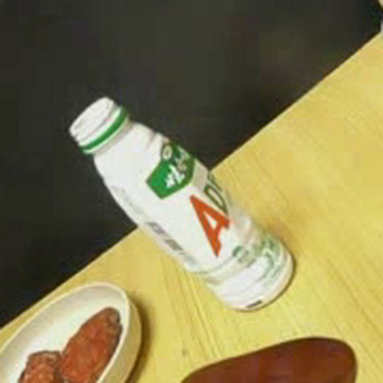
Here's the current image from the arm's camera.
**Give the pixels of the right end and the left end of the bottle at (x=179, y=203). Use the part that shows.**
(x=278, y=294) and (x=82, y=111)

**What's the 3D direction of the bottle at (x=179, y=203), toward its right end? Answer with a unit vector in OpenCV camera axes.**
(0.65, 0.70, 0.29)

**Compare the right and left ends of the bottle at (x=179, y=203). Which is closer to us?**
Left

